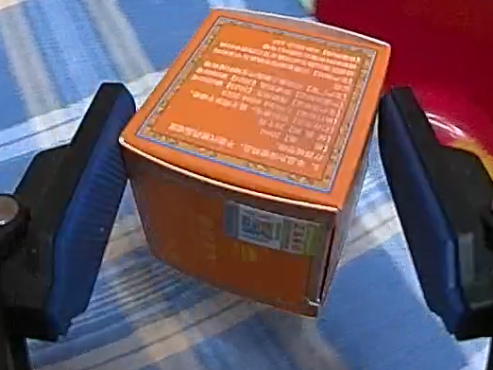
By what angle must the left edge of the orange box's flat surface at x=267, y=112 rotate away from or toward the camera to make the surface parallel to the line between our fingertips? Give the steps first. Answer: Normal (right, down, forward): (-0.01, -0.52, -0.85)
Line between the fingertips: (1.00, 0.01, -0.01)
Result: 0°.
